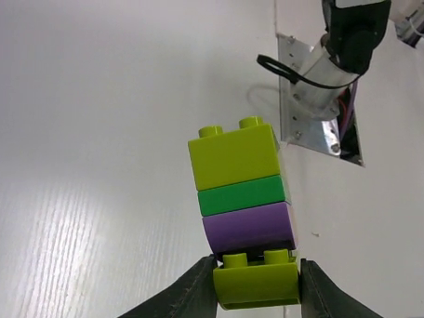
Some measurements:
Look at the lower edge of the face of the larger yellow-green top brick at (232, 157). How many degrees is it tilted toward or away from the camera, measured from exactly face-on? toward by 9°
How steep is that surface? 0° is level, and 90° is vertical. 41°
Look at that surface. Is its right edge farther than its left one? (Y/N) N
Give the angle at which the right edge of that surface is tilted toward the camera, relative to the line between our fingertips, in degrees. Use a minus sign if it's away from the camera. 5
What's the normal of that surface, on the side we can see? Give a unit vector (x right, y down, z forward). (-0.25, -0.14, -0.96)
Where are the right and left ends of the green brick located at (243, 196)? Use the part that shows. (285, 187) and (199, 204)
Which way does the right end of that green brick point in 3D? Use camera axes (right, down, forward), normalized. (0.95, -0.21, -0.22)
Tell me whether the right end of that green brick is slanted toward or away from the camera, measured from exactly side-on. toward
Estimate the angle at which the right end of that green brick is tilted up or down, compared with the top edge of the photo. up by 11°
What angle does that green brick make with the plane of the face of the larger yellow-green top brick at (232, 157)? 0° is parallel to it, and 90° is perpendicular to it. 0°
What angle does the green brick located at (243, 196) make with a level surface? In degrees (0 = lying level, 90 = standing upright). 36°
